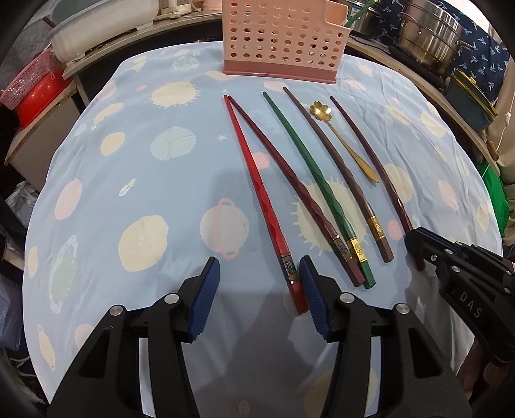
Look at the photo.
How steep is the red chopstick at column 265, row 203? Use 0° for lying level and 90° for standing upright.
1 degree
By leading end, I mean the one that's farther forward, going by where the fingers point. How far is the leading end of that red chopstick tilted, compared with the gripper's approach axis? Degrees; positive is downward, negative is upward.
-47
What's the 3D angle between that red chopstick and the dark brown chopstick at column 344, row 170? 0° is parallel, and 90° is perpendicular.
1 degree
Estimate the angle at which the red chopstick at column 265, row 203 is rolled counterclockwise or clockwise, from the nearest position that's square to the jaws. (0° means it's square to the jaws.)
23 degrees CCW
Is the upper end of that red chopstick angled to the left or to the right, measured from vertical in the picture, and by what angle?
20 degrees left
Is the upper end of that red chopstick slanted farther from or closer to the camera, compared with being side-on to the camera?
farther
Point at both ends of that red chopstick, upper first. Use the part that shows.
column 224, row 95 and column 304, row 312
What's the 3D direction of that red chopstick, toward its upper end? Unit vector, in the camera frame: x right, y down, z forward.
x=-0.29, y=-0.85, z=0.45
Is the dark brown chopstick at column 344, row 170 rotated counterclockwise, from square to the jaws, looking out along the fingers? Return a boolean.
true
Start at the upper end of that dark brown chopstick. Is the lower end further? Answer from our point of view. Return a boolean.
false
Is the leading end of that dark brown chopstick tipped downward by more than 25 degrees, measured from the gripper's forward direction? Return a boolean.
false
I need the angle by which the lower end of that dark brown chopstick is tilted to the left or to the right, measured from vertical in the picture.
31 degrees right
